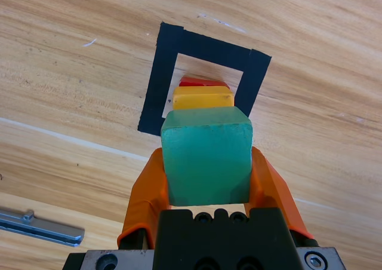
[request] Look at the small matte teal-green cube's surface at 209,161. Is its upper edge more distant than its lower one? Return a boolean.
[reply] False
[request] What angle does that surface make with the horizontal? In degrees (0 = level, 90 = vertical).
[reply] 2 degrees
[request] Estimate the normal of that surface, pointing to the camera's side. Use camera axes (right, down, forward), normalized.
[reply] x=0.00, y=0.30, z=-0.95
